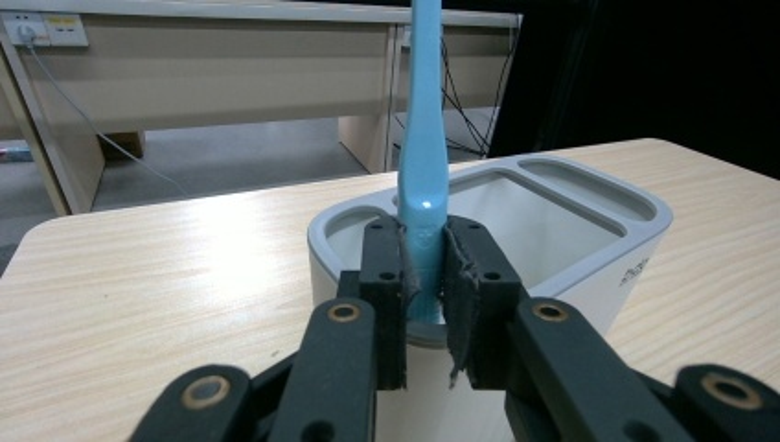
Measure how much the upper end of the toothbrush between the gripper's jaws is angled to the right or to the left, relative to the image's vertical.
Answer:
0°
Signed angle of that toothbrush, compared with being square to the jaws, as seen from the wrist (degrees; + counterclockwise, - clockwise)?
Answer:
1
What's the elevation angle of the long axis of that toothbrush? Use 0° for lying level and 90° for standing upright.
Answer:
69°
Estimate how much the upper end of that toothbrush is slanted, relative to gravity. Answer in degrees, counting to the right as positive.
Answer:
-8
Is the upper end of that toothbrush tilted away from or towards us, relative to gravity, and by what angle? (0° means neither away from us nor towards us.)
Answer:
20° away
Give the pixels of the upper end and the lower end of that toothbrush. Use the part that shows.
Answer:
x=424, y=0 and x=425, y=321
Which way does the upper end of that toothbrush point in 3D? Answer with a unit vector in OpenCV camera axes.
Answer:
x=-0.02, y=-0.98, z=-0.20
